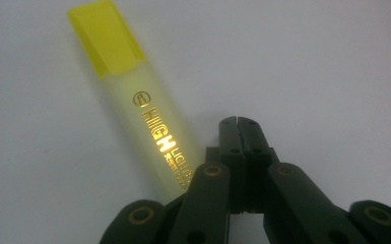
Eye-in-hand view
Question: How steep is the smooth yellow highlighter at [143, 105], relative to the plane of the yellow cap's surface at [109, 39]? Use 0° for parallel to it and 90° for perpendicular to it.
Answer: 7 degrees.

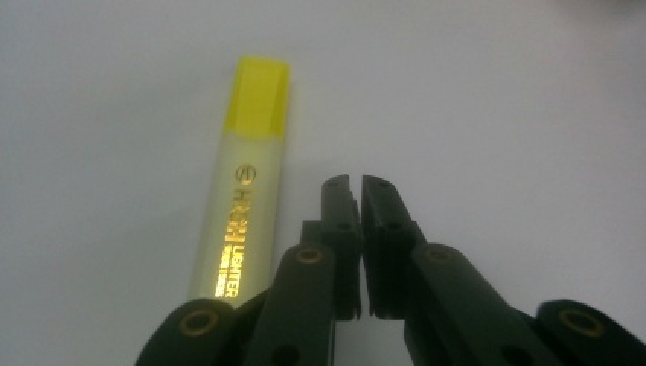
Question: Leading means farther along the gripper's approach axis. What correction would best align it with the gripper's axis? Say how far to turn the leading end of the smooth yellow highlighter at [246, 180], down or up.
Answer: Turn it 53 degrees down.

